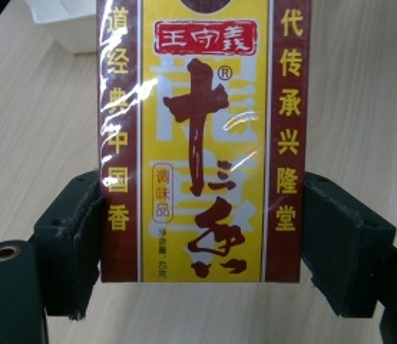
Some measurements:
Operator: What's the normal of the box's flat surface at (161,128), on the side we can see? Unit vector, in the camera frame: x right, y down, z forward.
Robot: (0.06, 0.08, -1.00)
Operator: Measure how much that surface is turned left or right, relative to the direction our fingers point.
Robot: 2 deg left
